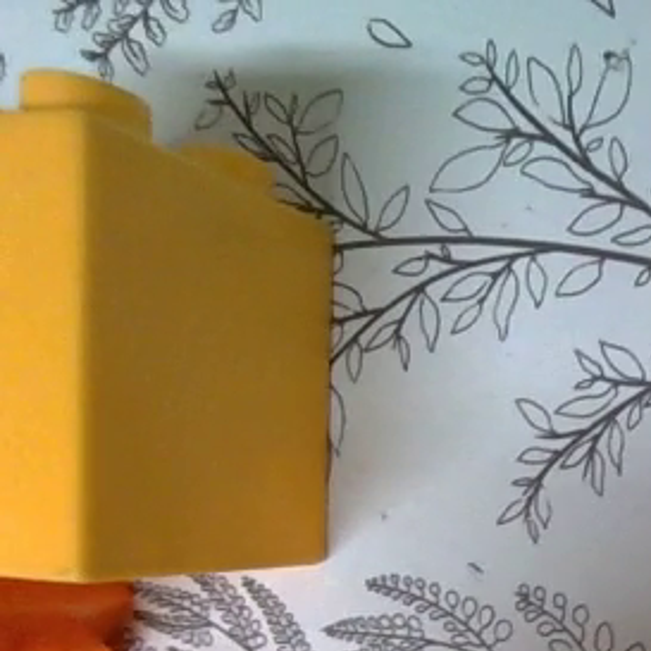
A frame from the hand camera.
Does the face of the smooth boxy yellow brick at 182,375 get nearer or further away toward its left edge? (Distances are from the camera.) nearer
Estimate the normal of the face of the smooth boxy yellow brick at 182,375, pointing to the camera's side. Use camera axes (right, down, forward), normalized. [0.80, -0.03, -0.60]
